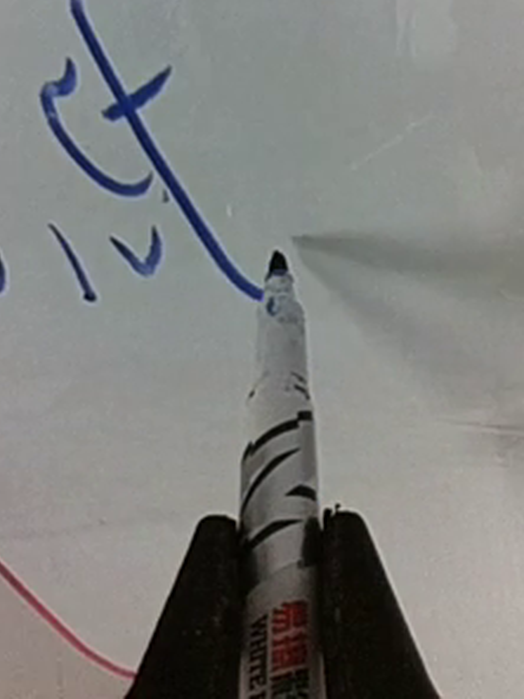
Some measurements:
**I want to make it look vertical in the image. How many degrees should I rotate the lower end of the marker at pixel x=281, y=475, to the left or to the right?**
turn it to the right by 1°

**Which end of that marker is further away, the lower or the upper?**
the upper end

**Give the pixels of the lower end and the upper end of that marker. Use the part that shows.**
x=278, y=698 and x=284, y=253

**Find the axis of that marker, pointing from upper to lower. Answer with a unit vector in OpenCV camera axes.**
(-0.03, 0.62, -0.78)

